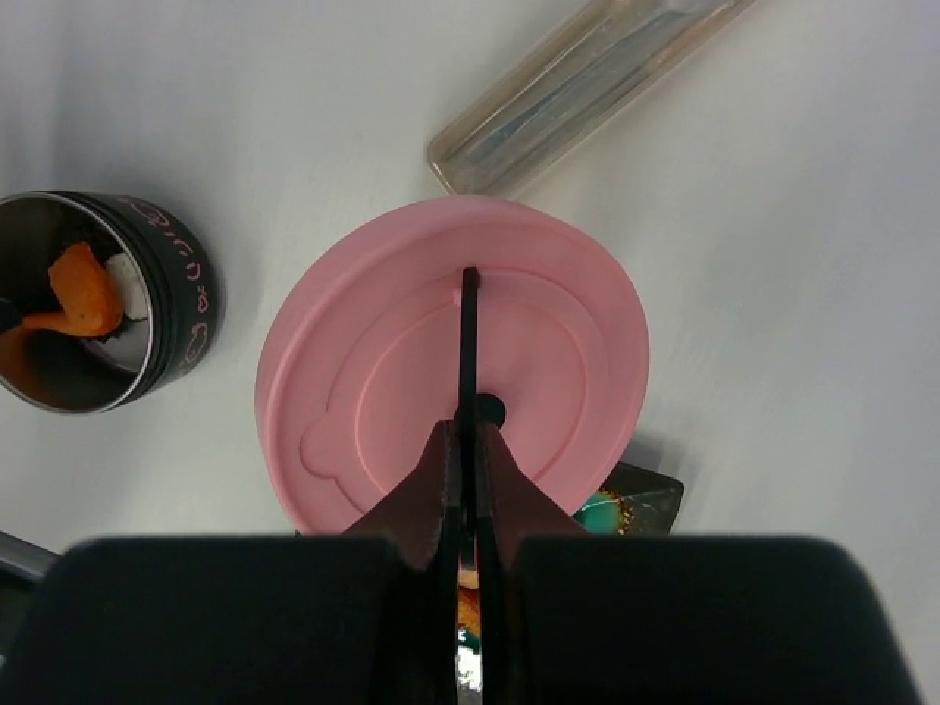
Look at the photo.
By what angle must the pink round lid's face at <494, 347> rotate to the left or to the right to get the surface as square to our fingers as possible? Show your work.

Normal (right, down, forward): (0.22, 0.44, -0.87)
Fingers: (0.00, -0.76, 0.65)
Result: Turn it 14 deg left.

